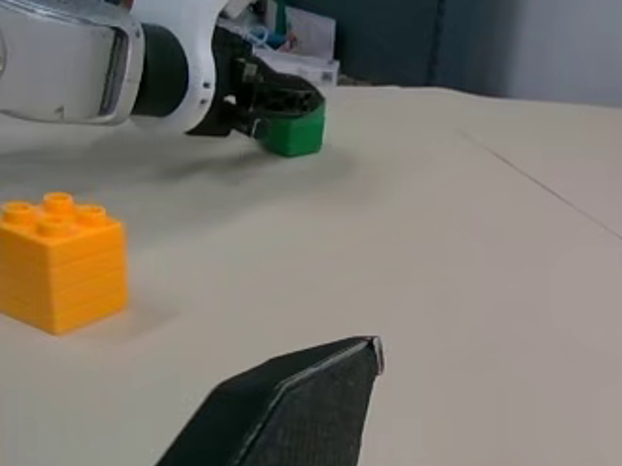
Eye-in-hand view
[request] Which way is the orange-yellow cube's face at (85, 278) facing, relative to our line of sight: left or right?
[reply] right
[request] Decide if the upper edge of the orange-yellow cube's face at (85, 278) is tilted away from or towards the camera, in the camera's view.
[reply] towards
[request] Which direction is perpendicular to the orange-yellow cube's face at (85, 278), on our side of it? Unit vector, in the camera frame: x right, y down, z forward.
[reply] [0.80, 0.27, -0.54]
